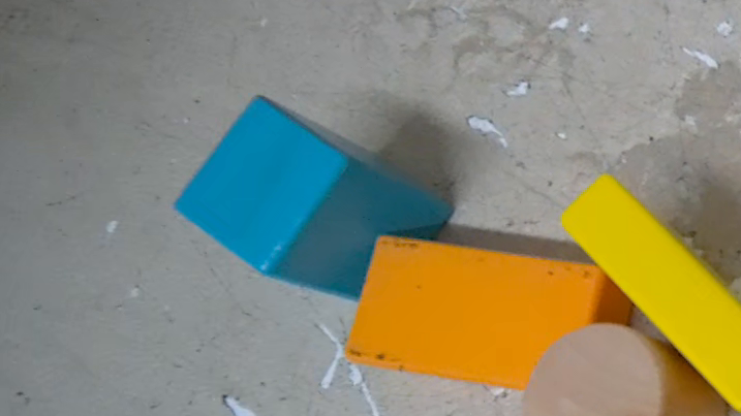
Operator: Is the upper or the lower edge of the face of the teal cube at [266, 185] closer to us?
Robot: Lower
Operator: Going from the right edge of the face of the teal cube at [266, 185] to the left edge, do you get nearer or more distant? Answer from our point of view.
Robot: More distant
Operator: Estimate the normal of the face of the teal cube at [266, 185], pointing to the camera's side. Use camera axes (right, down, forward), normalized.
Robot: [-0.66, -0.30, -0.69]
